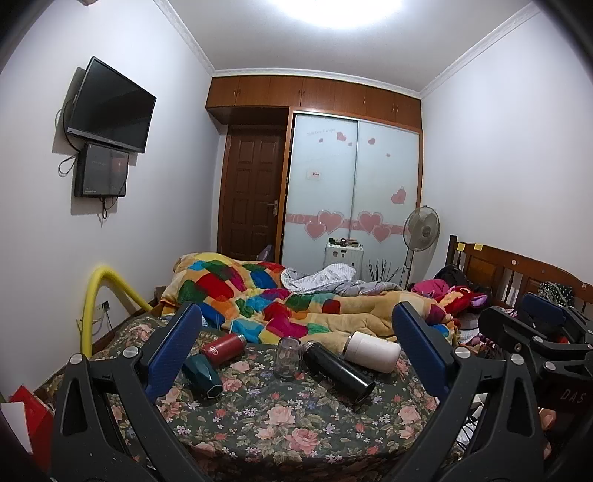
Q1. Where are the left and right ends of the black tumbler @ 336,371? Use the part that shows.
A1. 304,345 and 369,395

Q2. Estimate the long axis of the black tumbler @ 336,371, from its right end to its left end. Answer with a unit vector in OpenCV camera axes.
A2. [-0.58, -0.20, 0.79]

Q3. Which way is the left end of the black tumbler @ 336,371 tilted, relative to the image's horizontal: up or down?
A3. Up

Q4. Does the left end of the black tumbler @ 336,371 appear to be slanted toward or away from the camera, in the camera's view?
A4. Away from the camera

